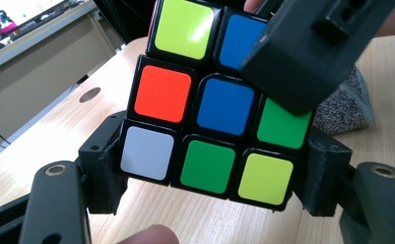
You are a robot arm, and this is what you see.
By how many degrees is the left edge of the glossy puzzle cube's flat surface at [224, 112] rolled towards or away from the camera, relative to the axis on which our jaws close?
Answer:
3° away.
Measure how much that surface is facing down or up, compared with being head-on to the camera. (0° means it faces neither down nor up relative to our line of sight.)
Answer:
3° down.
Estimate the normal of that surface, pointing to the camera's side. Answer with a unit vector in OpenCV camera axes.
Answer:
(0.03, 0.10, -0.99)
